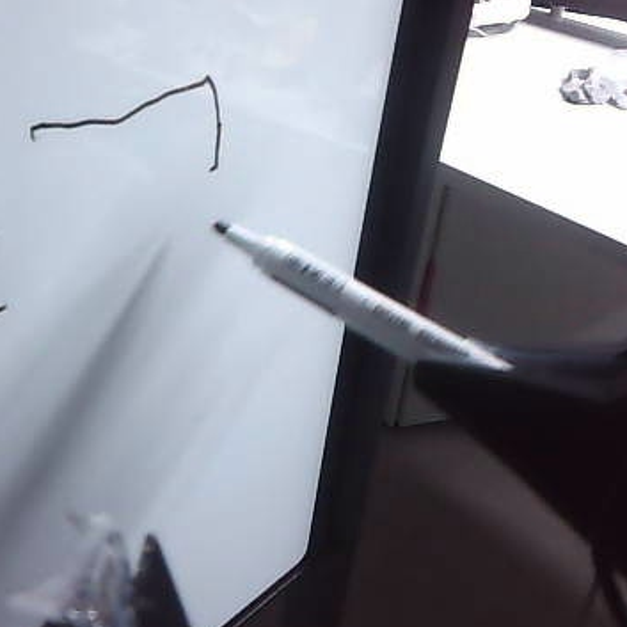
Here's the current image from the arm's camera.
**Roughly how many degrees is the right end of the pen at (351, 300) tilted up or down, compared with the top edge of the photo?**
Down by 29 degrees.

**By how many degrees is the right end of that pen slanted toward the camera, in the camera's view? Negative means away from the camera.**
13

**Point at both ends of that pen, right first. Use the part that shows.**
(501, 383) and (214, 224)

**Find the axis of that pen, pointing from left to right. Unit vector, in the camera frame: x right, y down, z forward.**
x=0.84, y=0.48, z=-0.25

